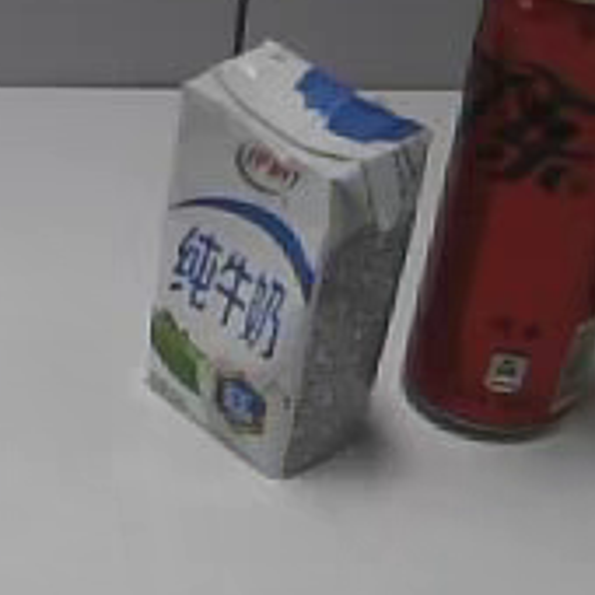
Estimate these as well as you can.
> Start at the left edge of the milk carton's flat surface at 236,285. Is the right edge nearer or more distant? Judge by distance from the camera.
nearer
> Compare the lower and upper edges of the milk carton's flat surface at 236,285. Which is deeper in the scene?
the lower edge
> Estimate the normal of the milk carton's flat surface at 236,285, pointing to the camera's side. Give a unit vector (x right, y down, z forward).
x=-0.69, y=0.33, z=-0.64
